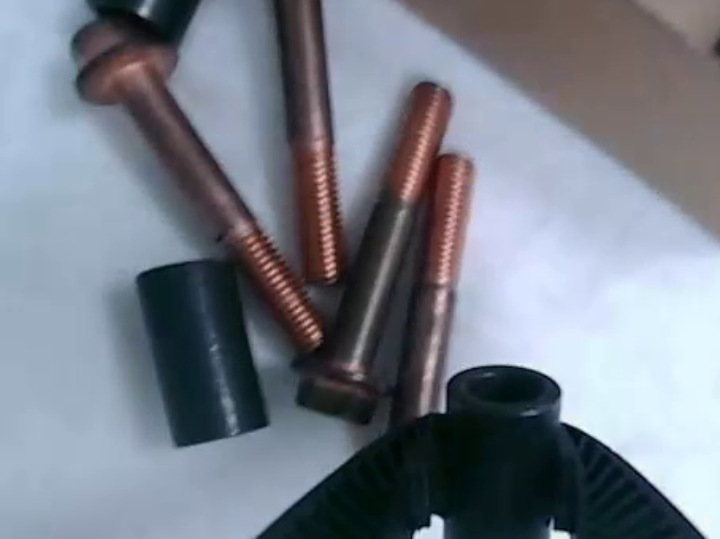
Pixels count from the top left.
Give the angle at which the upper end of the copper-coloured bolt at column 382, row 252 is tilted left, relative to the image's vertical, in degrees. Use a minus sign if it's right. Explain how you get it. Ends: upper column 436, row 85; lower column 328, row 414
Result: -18
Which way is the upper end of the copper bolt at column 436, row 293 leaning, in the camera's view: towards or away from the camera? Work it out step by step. Ends: upper column 459, row 155; lower column 412, row 428
Axis, lower to upper (right, down, forward): x=0.19, y=-0.96, z=0.21
Result: Away
